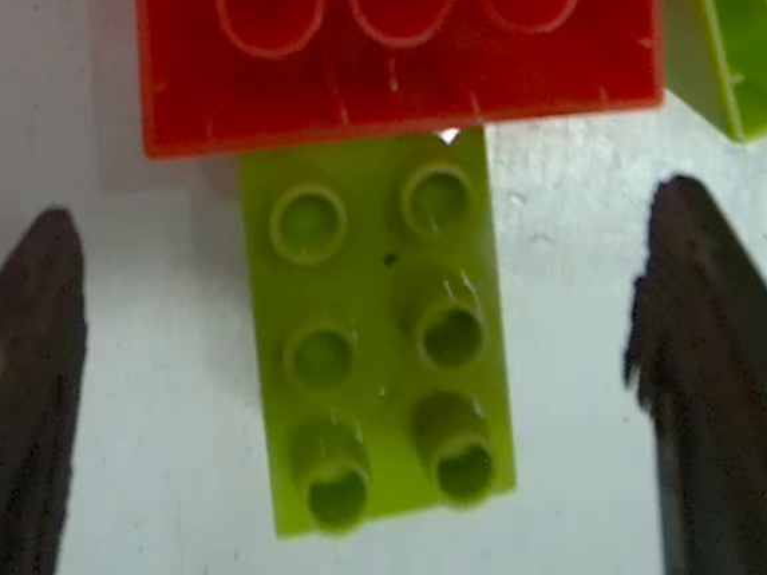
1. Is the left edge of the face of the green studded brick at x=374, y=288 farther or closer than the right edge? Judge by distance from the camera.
Closer.
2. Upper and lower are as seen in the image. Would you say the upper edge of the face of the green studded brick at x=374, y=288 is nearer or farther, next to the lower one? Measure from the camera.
Nearer.
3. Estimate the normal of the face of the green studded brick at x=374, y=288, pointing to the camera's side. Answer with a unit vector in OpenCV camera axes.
(0.19, 0.48, -0.86)
